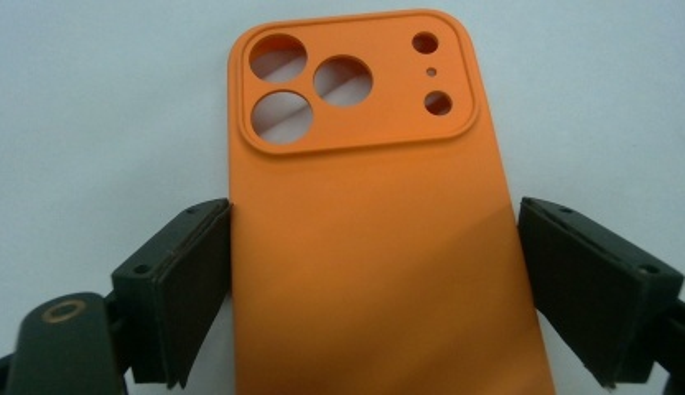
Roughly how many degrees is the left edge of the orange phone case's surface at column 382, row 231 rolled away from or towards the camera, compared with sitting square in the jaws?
1 deg away.
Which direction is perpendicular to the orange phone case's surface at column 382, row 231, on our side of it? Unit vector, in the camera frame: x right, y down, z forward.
[0.00, -0.20, -0.98]
